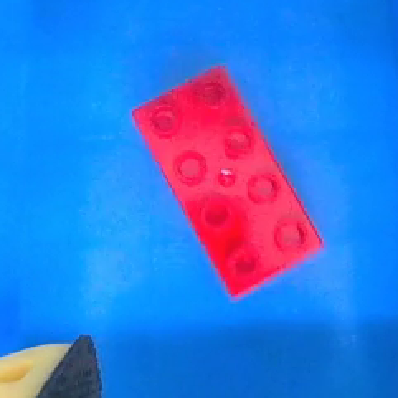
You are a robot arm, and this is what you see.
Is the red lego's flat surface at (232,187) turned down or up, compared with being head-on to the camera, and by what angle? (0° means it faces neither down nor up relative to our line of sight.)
6 degrees up
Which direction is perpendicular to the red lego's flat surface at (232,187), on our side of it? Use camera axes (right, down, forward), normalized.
(-0.06, -0.08, -0.99)
